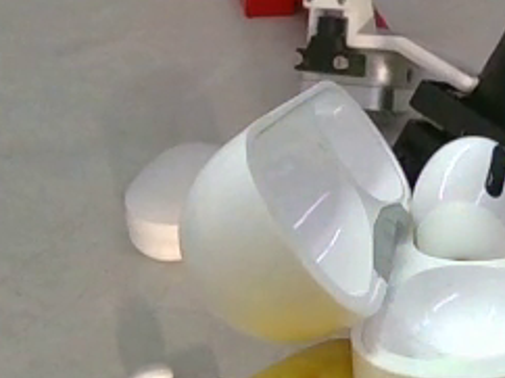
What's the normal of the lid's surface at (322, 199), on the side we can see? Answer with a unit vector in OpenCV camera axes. [0.75, -0.53, -0.41]
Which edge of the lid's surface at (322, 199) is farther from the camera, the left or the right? right
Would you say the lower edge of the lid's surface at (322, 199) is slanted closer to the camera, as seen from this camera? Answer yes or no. yes
